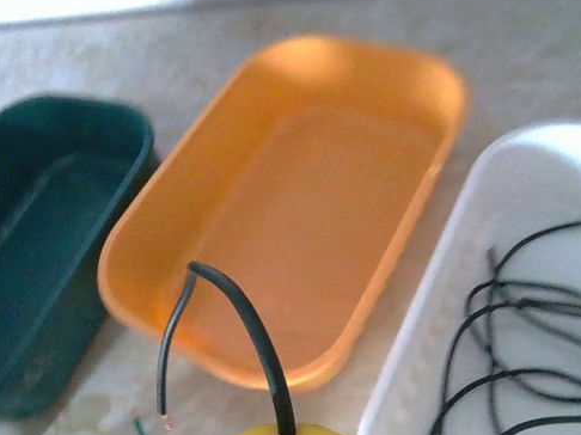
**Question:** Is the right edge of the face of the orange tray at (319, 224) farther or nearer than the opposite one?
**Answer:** nearer

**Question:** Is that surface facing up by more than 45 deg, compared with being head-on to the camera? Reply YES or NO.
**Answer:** NO

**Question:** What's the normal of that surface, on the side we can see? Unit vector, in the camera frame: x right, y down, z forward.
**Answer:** x=-0.19, y=-0.56, z=-0.80

